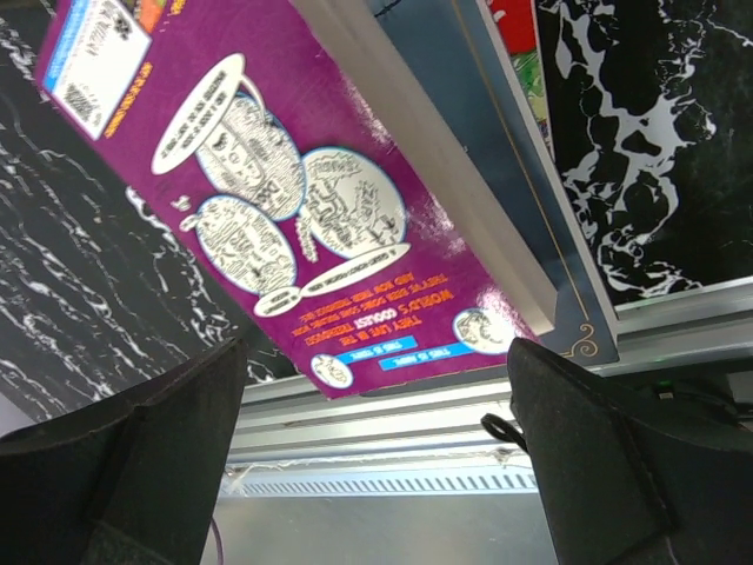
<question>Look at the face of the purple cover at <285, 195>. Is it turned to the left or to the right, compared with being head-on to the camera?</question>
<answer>left</answer>
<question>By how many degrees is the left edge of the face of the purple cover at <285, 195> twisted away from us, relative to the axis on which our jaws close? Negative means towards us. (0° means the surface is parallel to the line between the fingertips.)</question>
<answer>21</answer>
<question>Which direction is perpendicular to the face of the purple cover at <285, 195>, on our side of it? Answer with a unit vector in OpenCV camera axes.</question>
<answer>(-0.37, 0.58, -0.73)</answer>
